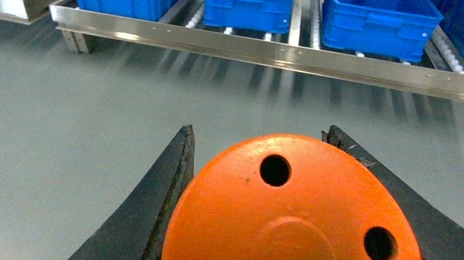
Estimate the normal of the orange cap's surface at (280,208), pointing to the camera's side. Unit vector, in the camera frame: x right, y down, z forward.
[-0.02, -0.33, -0.94]
